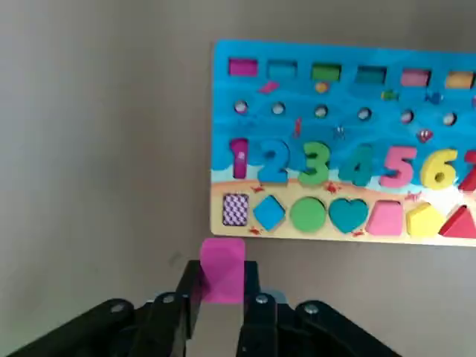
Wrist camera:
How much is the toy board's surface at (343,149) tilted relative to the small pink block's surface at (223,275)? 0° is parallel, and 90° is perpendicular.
7°
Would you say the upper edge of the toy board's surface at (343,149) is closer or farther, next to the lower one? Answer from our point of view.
closer
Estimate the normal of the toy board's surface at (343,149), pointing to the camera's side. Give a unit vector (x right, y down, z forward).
[-0.02, 0.26, -0.97]
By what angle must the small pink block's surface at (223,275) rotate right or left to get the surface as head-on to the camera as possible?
turn it 4° right
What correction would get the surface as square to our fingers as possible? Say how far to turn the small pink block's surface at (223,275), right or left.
turn it 1° left
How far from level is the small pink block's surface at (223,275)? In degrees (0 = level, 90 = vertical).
8°
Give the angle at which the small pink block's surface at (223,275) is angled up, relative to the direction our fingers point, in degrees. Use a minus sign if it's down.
-2
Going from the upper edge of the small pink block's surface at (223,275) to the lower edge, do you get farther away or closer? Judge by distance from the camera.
farther away
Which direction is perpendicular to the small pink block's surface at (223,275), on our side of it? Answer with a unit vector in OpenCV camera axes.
[-0.01, 0.14, -0.99]
